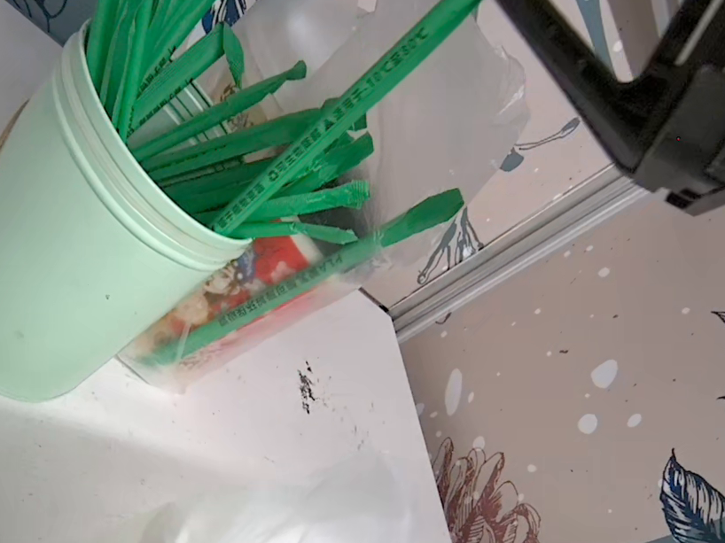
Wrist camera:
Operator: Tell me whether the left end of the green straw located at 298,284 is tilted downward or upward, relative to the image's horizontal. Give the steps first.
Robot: Ends: left 151,365; right 461,195
Result: Down
